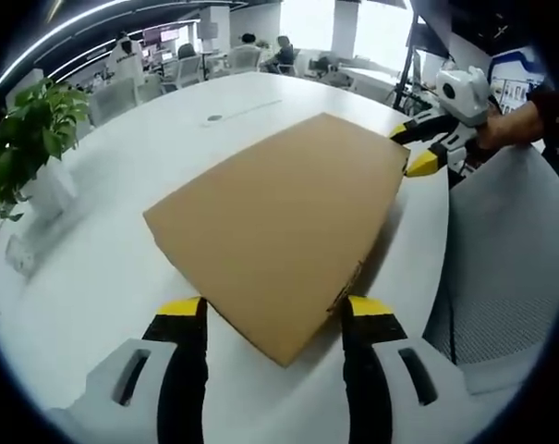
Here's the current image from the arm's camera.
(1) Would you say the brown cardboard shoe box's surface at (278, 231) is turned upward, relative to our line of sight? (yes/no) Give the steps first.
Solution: Normal (right, down, forward): [0.07, -0.60, -0.80]
Result: yes
